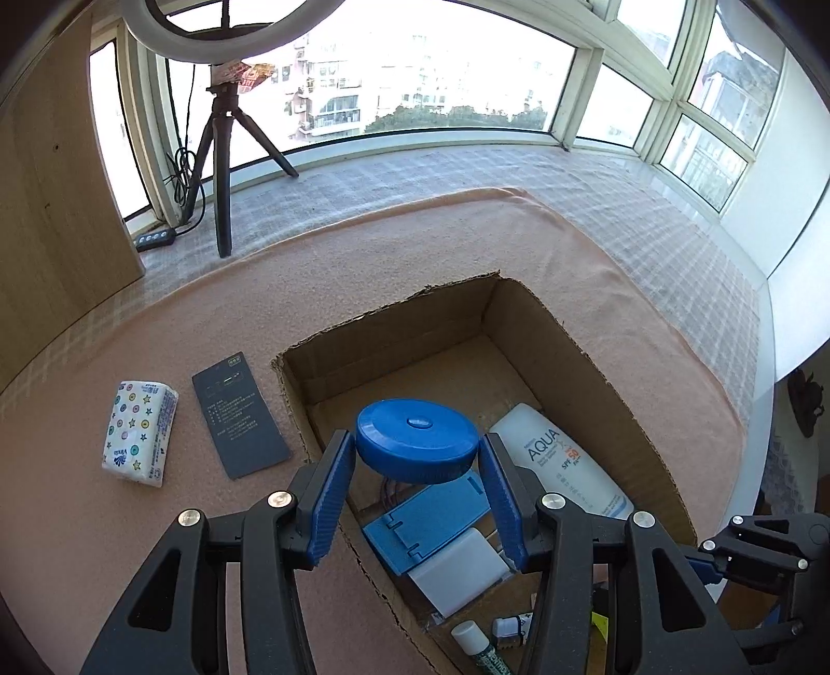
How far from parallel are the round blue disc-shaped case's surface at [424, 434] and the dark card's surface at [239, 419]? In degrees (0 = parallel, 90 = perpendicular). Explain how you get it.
Normal (right, down, forward): [0.19, -0.84, -0.50]
Other normal: [0.11, -0.58, -0.80]
Result: 23°
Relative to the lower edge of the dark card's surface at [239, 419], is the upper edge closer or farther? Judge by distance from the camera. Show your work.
Normal (right, down, forward): [0.11, -0.58, -0.80]
Result: farther
